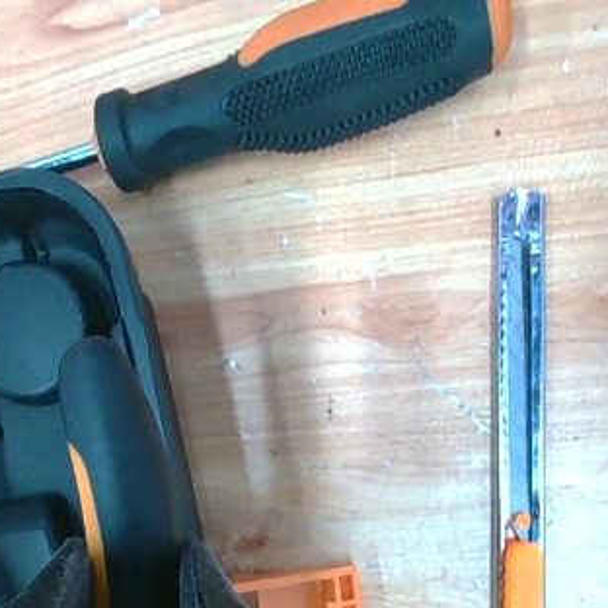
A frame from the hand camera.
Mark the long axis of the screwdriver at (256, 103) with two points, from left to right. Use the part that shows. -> (27, 162) and (513, 39)
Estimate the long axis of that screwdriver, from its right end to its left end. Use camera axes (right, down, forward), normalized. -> [-0.98, 0.14, 0.14]
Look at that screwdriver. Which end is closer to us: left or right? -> the right end
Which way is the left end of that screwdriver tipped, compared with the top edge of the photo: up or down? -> down
